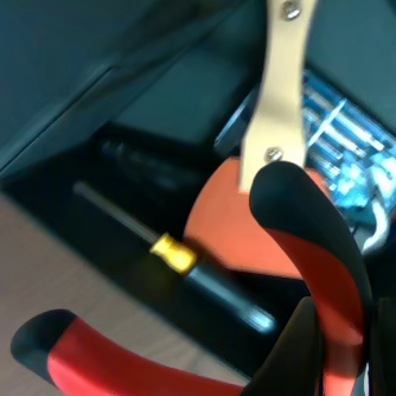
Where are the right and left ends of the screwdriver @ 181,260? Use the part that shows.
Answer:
274,328 and 77,182
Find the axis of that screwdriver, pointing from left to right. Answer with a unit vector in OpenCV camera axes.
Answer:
x=0.75, y=0.65, z=0.05
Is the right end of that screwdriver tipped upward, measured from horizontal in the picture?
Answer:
no
